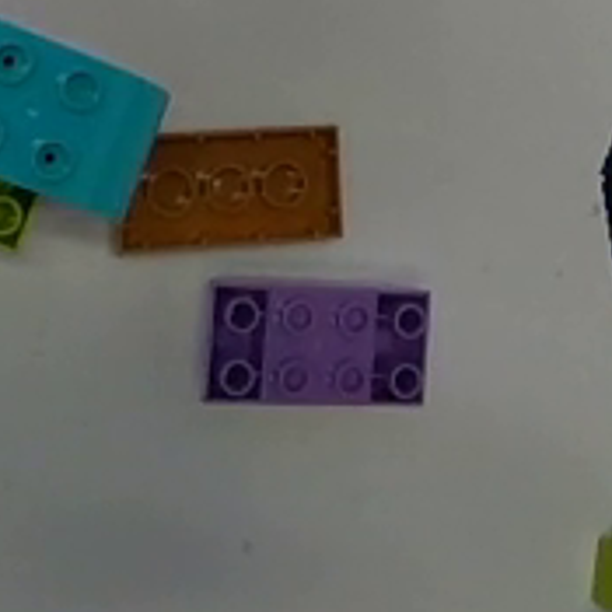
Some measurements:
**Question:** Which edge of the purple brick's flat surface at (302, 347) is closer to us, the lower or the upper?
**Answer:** the upper edge

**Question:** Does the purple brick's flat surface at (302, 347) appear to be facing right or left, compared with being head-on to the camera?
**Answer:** right

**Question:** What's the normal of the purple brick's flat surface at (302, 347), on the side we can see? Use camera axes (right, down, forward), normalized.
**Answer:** [0.27, 0.11, -0.96]

